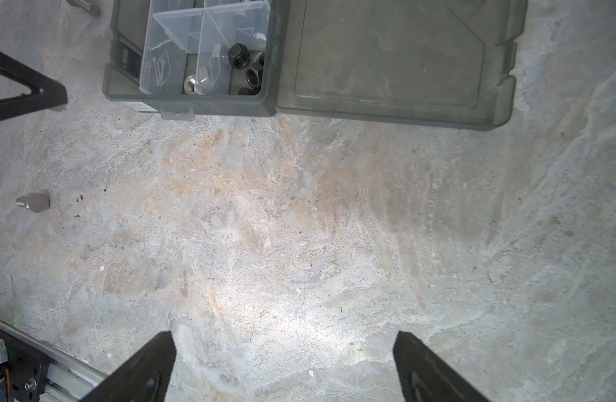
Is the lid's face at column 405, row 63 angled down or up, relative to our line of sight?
Up

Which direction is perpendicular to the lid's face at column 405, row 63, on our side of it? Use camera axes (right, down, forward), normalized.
[-0.16, -0.07, -0.98]

